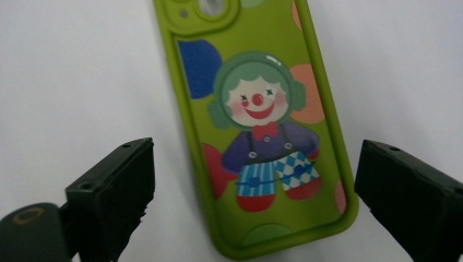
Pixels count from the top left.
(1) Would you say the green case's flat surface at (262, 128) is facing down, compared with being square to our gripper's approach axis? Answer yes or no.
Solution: No.
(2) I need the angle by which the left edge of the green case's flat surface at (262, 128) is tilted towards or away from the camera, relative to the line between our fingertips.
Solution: 3° towards the camera.
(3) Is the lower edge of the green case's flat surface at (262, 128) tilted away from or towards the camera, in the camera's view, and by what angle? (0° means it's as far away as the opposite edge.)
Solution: 3° towards the camera.
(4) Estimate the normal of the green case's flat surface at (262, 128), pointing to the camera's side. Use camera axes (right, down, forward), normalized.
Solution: (0.05, -0.04, -1.00)
